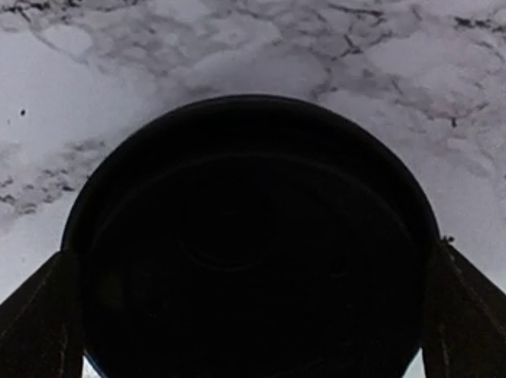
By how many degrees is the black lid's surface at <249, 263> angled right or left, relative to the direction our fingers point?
4° left
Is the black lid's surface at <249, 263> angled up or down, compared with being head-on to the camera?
Down
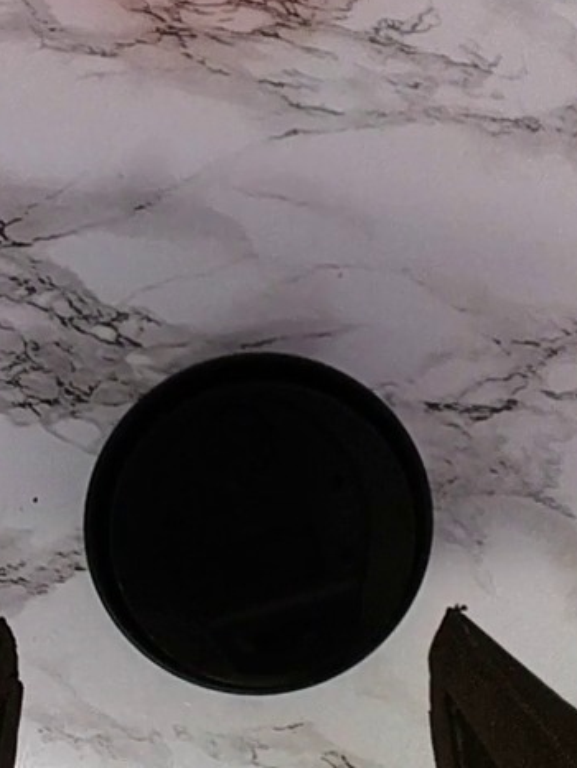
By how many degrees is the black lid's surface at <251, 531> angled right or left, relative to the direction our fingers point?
2° left
